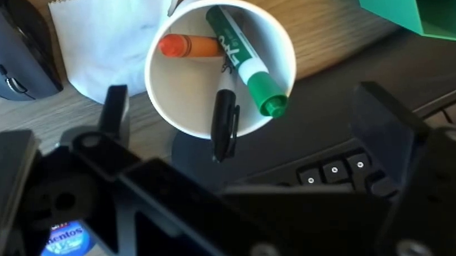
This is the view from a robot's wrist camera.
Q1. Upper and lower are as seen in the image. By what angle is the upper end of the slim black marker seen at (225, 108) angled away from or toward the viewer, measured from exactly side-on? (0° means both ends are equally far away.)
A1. away from the viewer by 35 deg

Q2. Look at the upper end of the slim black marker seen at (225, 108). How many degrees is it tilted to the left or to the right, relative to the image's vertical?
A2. to the right by 3 deg

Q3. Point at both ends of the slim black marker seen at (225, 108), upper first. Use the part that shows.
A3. (228, 56) and (223, 162)

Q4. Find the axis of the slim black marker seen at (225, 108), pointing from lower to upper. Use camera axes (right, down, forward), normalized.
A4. [0.05, -0.85, 0.52]

